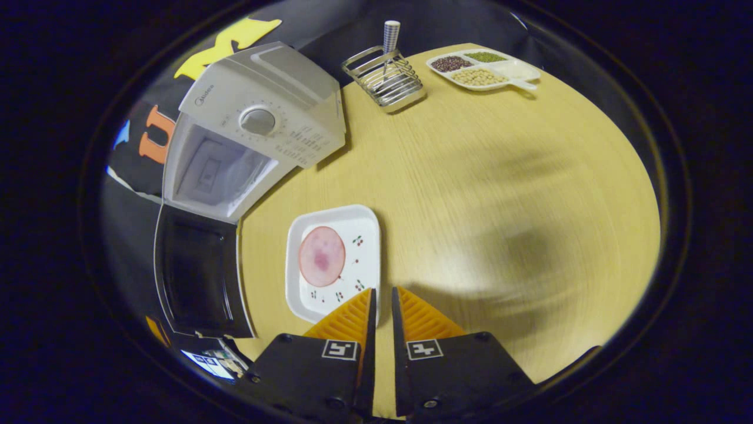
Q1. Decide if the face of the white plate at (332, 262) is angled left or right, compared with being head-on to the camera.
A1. left

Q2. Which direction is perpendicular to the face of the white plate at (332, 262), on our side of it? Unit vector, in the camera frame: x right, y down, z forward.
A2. [-0.47, -0.26, -0.84]

